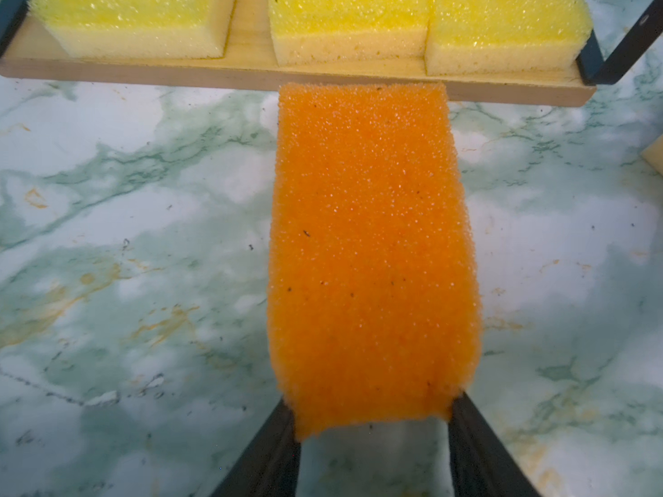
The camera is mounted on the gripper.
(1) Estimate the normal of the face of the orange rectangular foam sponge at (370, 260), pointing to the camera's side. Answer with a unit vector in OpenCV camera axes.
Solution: (-0.07, -0.32, -0.95)
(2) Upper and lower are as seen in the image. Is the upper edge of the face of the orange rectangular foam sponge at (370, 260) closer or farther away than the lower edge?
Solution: farther away
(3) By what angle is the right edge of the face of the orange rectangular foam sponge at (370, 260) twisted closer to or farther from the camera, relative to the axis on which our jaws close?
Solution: farther by 3 deg
